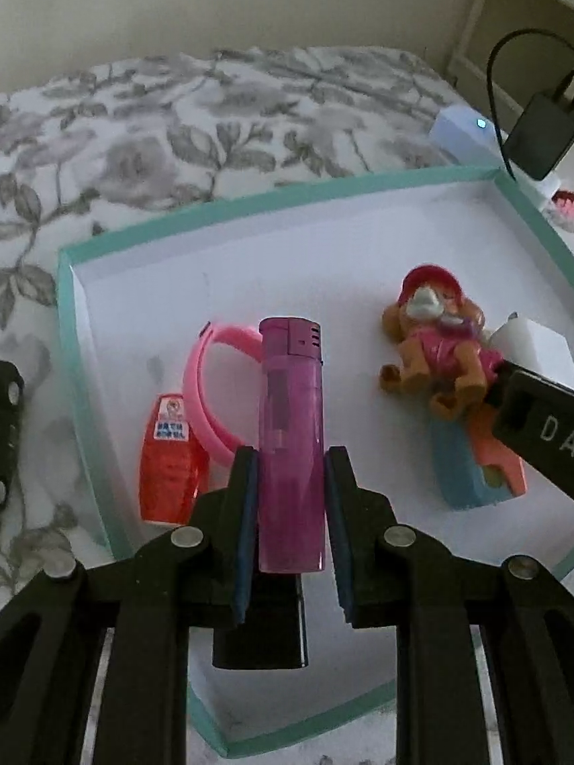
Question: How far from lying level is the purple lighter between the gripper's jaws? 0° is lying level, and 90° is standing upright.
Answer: 6 degrees

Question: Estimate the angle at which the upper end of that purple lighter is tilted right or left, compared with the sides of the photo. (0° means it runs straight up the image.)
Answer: 0 degrees

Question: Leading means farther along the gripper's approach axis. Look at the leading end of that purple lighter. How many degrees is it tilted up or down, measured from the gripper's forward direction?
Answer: Up by 55 degrees

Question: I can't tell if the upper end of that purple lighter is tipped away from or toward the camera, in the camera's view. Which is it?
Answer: Away

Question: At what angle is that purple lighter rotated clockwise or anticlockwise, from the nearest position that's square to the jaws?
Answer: 0 degrees

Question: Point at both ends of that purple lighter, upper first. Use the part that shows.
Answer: (292,317) and (292,573)

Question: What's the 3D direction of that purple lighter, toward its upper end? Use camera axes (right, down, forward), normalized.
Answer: (0.00, -0.96, 0.28)

